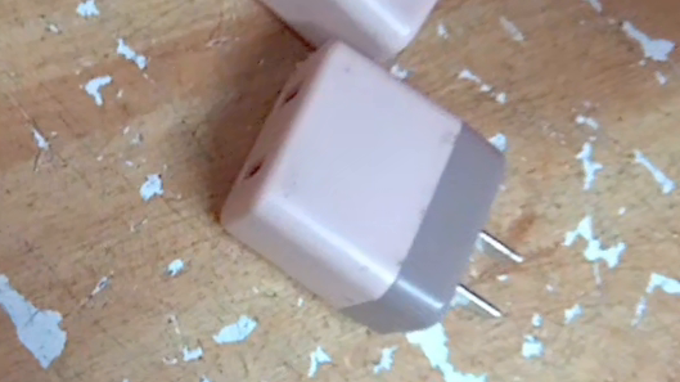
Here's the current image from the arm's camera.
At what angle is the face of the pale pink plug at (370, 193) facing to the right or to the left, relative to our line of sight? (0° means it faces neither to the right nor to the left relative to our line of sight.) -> 27° to the right
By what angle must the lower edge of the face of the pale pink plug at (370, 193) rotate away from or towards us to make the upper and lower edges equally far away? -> Turn it 12° away from us
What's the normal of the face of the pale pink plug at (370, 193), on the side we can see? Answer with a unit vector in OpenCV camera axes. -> [0.42, -0.18, -0.89]
